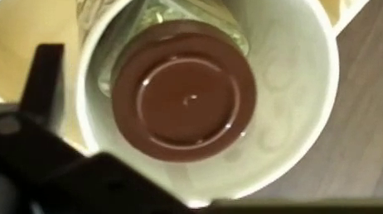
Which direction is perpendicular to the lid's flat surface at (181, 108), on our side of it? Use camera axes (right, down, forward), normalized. x=0.18, y=0.47, z=-0.87
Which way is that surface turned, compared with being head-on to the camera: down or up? Down.
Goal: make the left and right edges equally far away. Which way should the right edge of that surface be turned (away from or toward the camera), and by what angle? Turn it 11° toward the camera.
